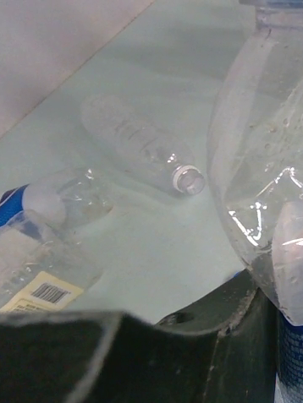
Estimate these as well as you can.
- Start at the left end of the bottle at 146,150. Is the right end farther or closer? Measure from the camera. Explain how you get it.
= Ends: right 197,194; left 86,98
Axis, left to right (right, down, forward): (0.56, 0.57, -0.61)
Result: closer
